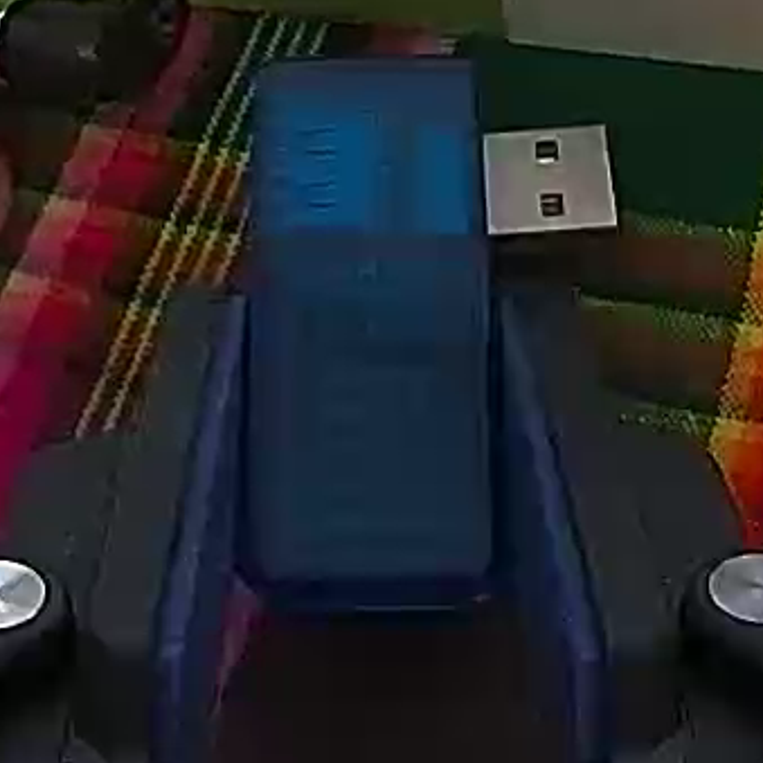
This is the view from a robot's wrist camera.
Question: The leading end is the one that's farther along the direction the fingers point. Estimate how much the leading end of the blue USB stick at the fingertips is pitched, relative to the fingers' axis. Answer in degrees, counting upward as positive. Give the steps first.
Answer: Ends: upper [368, 61]; lower [370, 611]
Axis, lower to upper (right, down, forward): [-0.01, -0.94, 0.35]
Fingers: [-0.02, -0.52, 0.85]
Result: 38

